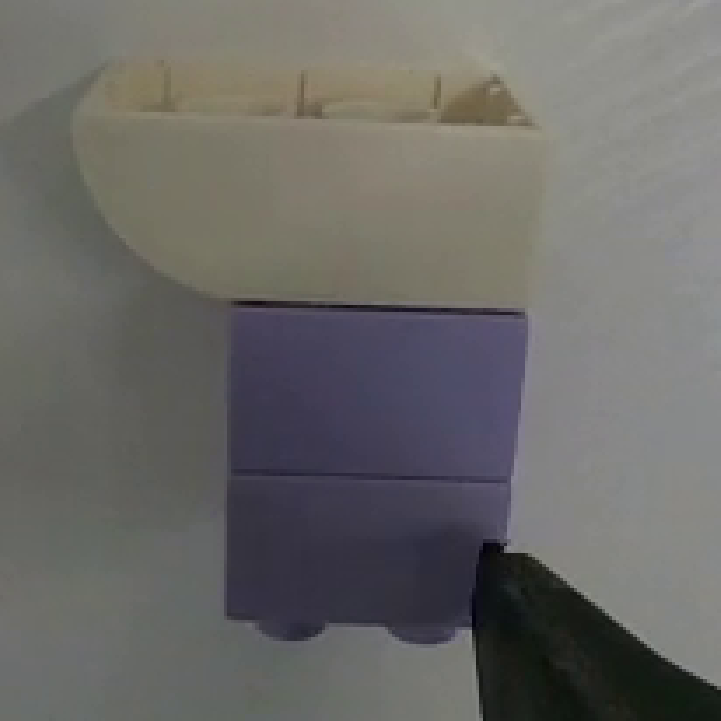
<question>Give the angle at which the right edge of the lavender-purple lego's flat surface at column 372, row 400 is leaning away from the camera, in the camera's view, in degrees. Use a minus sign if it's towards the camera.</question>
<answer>2</answer>
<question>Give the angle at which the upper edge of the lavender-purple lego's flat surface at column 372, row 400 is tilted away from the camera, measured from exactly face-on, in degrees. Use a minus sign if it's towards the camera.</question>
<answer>-24</answer>
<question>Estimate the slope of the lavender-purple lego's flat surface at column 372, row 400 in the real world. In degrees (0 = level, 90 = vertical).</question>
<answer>1°</answer>
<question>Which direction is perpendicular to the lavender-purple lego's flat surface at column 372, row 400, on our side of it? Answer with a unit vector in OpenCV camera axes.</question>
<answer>[0.03, 0.38, -0.93]</answer>
